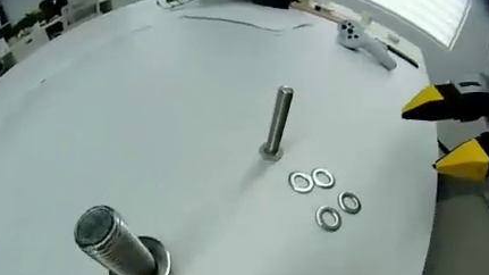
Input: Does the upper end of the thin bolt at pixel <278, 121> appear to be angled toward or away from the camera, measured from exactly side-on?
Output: Toward
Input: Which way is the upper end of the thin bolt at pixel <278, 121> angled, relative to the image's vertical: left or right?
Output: Right
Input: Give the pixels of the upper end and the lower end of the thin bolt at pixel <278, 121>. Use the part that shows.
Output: <286, 86> and <269, 156>
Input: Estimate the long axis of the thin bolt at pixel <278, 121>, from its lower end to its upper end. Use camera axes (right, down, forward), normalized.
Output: (0.09, -0.73, -0.68)
